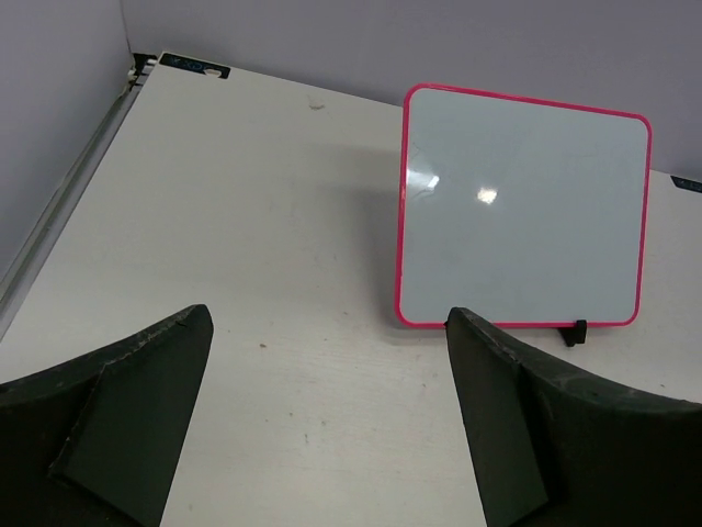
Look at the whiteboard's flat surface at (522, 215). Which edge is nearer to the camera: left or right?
left
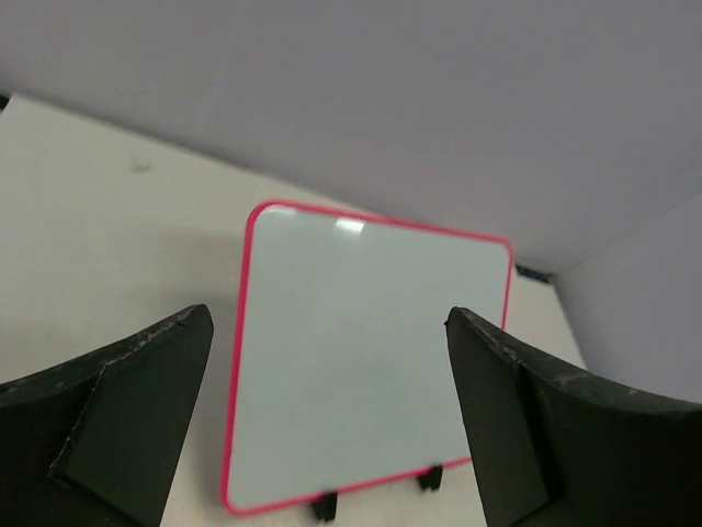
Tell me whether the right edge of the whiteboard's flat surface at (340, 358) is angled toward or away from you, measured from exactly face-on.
away
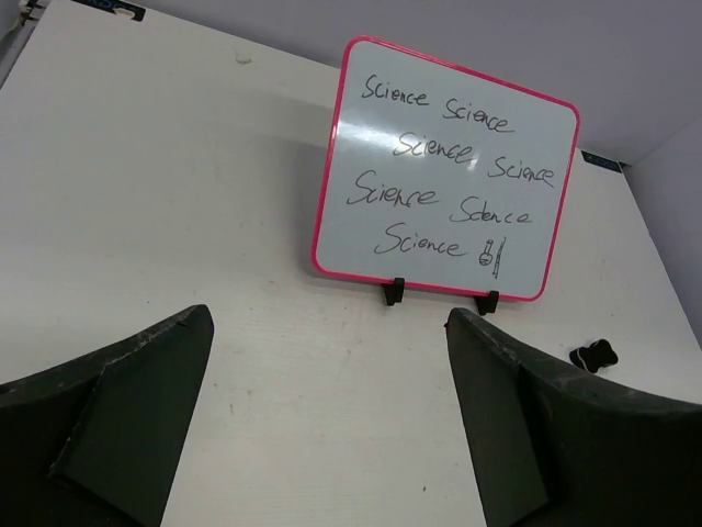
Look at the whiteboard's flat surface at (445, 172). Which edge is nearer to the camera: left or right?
left
